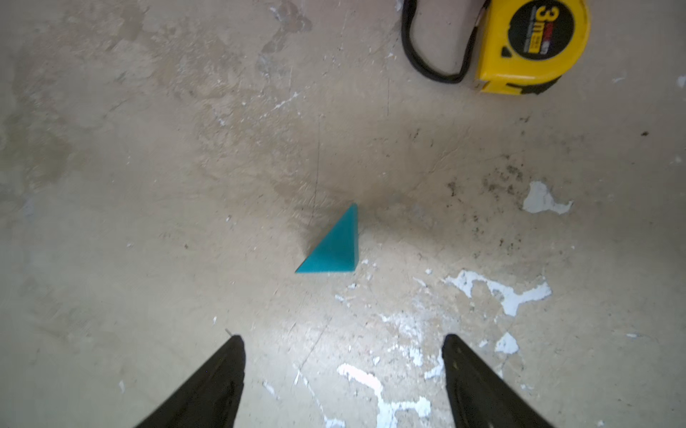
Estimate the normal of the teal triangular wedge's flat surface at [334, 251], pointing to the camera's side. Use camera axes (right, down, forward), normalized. [-0.15, -0.01, -0.99]
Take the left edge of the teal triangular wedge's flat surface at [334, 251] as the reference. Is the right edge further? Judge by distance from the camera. nope
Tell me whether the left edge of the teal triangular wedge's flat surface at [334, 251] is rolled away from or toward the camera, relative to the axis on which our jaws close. away
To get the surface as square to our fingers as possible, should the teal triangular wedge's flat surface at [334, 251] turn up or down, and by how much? turn it 28 degrees down
